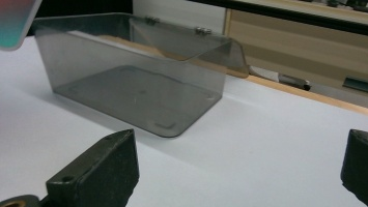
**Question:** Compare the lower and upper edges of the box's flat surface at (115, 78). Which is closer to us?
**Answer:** upper

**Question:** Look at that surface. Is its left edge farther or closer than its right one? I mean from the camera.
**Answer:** farther

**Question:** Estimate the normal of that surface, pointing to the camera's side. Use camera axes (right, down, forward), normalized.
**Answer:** (-0.52, 0.39, -0.76)

